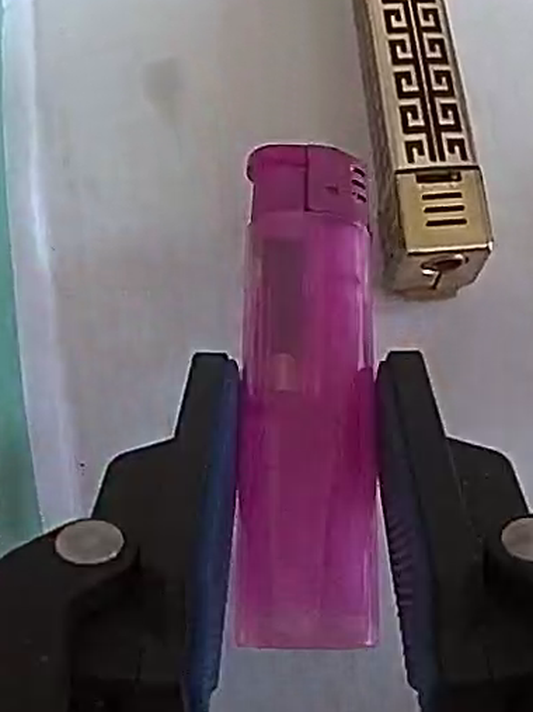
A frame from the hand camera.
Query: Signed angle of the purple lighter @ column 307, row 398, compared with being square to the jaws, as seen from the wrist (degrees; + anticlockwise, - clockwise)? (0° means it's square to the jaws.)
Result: 0
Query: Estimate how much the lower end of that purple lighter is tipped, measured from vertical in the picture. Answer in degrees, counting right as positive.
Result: 0
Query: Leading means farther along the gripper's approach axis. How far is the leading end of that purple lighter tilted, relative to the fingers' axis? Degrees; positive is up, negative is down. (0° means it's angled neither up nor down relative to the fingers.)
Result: 53
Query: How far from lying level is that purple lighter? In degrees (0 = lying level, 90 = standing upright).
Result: 7 degrees
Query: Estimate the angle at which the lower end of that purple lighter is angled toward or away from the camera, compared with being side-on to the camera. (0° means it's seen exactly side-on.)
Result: Toward by 7 degrees
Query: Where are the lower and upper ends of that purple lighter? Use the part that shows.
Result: column 305, row 649 and column 308, row 145
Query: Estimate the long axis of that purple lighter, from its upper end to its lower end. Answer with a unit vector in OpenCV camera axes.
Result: x=-0.02, y=0.99, z=-0.16
